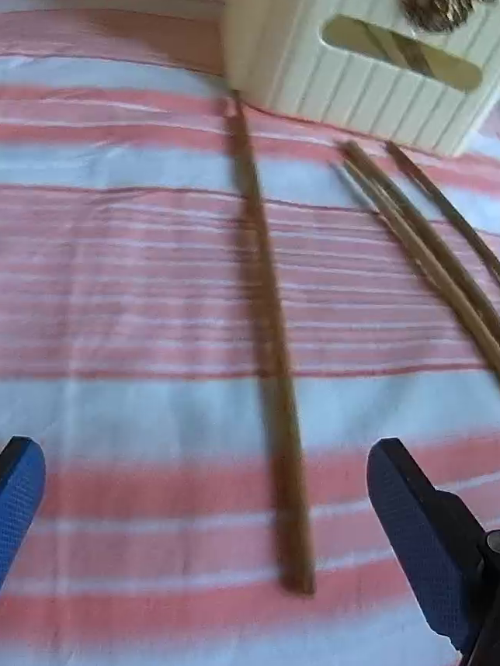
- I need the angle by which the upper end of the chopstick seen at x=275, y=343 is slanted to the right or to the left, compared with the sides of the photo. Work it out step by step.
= Ends: upper x=235, y=91; lower x=302, y=596
Result: 8 deg left
